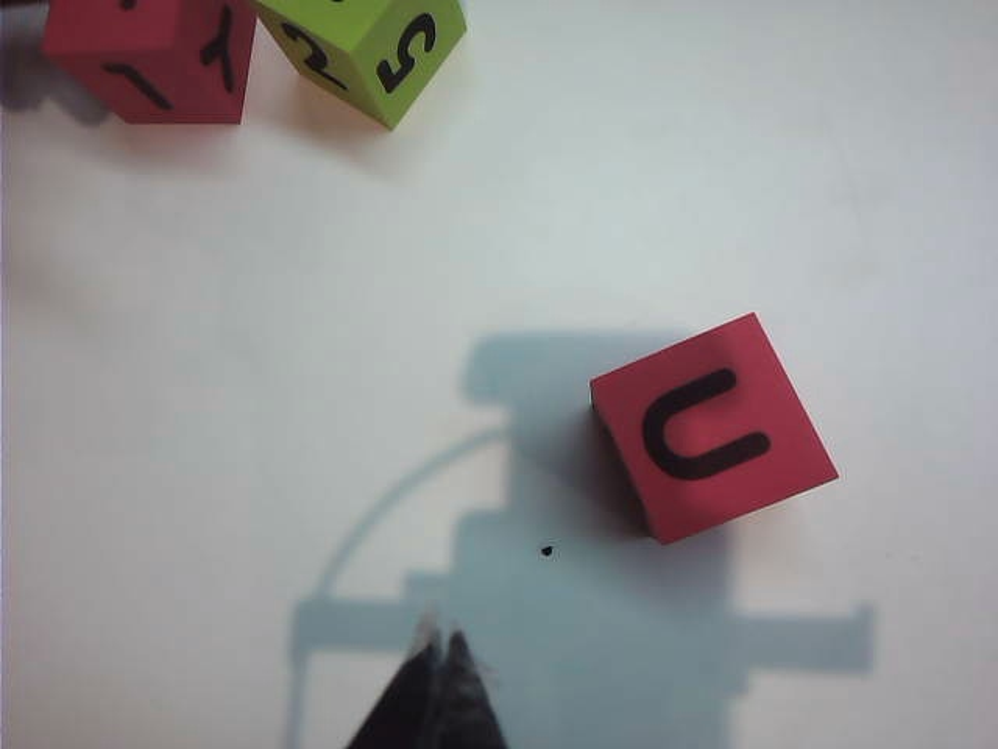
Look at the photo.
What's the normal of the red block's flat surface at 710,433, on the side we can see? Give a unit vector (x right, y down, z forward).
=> x=-0.15, y=-0.17, z=-0.97
